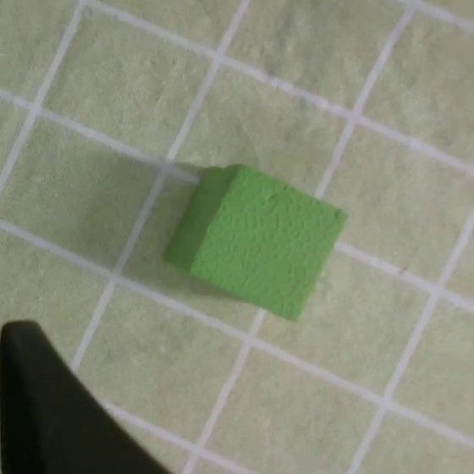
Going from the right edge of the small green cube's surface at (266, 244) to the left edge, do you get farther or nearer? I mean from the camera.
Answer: nearer
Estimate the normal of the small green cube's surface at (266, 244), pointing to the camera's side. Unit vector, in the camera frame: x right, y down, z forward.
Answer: (0.30, 0.04, -0.95)
